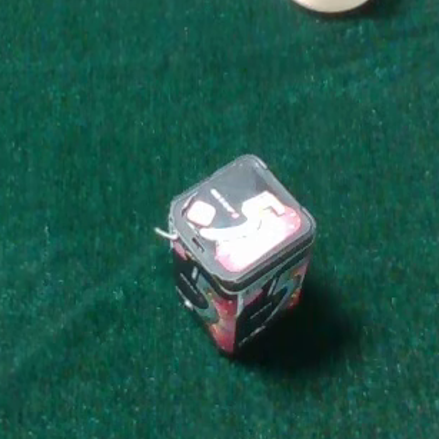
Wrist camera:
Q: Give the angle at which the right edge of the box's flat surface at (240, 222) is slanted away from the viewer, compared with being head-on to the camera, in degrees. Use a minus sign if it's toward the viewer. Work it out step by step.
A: Normal (right, down, forward): (0.02, -0.45, -0.89)
Result: 2
